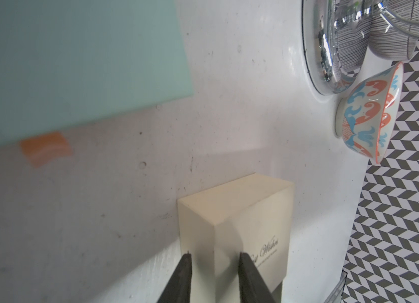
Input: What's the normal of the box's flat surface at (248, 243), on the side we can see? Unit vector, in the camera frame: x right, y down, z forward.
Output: x=0.64, y=0.11, z=-0.76
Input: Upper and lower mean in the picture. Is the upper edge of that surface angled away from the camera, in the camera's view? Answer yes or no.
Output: no
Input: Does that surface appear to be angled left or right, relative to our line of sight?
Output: right
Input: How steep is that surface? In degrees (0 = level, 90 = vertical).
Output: 3 degrees
